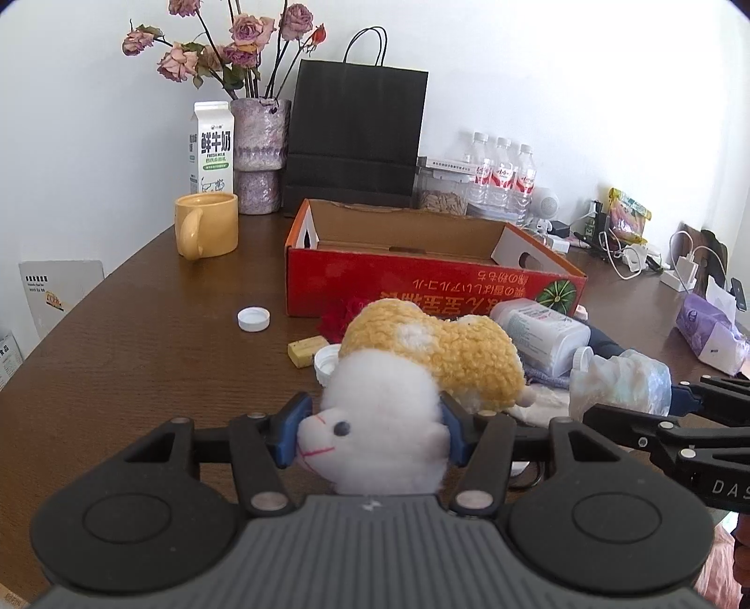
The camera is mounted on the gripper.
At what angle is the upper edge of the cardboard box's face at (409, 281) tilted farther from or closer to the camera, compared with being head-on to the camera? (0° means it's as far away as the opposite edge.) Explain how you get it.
Normal (right, down, forward): [0.10, 0.51, -0.85]
Result: Closer by 28 degrees
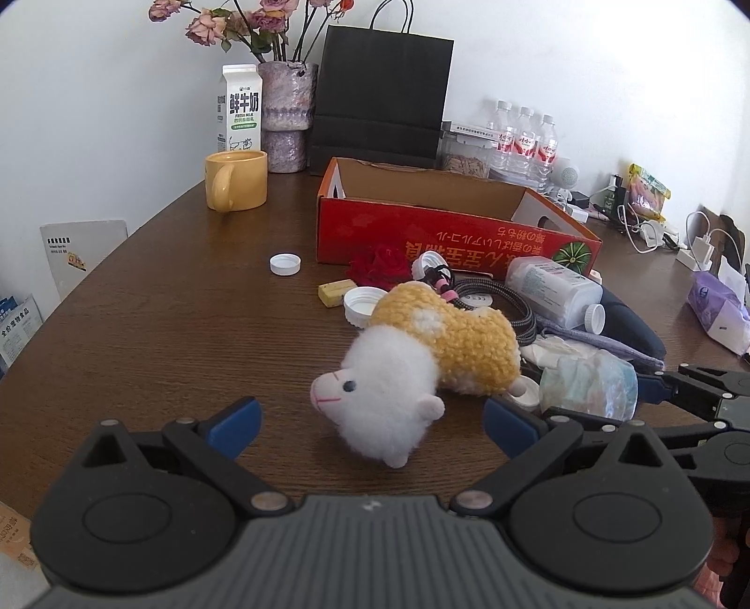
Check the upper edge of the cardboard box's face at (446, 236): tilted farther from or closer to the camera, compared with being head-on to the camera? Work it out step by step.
Normal (right, down, forward): [0.04, 0.59, -0.80]
Result: Closer
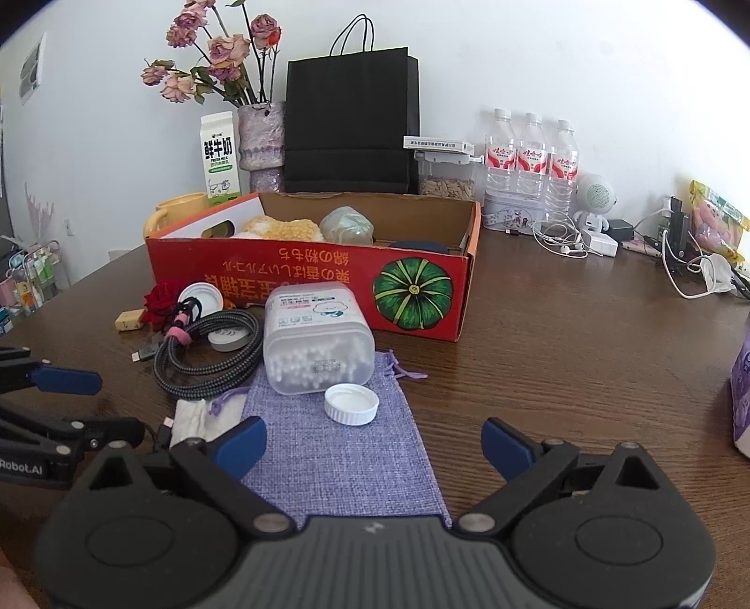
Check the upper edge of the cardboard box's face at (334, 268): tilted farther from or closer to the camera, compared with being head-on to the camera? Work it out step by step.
Normal (right, down, forward): [-0.28, 0.48, -0.83]
Result: Closer
